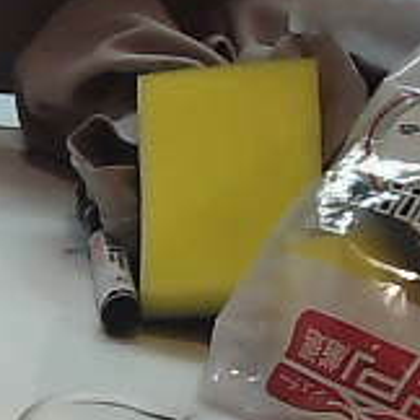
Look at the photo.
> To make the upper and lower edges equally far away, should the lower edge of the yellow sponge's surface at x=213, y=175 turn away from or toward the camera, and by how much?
turn it away from the camera by 32 deg
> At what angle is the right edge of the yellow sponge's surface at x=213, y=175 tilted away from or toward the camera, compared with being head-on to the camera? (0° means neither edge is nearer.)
away from the camera by 8 deg
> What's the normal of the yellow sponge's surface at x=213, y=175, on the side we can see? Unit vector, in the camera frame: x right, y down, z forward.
x=0.12, y=-0.50, z=-0.86
